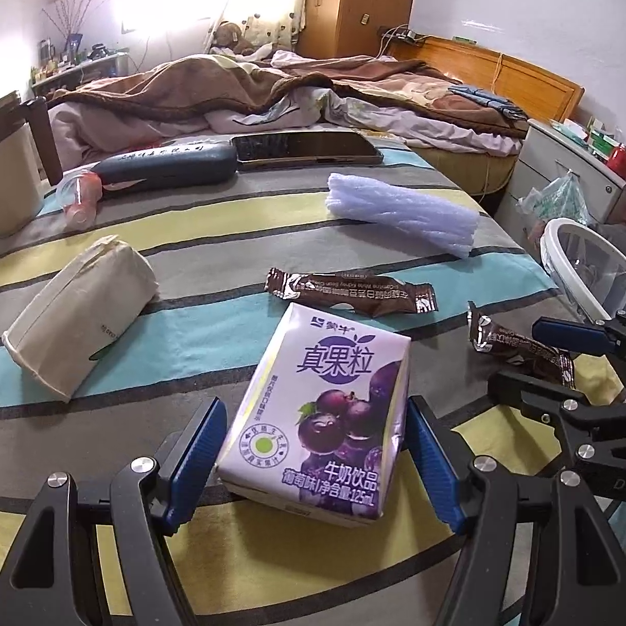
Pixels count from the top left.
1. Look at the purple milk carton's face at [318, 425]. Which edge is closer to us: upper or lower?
lower
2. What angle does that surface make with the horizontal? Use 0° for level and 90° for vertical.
2 degrees
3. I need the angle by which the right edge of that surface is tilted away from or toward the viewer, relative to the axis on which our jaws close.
away by 7 degrees
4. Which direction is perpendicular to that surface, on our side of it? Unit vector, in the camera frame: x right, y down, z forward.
x=0.13, y=-0.64, z=-0.76
